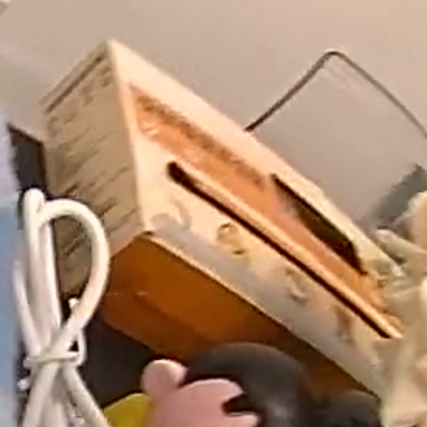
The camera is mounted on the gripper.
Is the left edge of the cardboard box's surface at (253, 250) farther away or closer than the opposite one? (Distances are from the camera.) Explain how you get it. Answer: Normal (right, down, forward): [0.73, -0.51, -0.45]
Result: Closer.
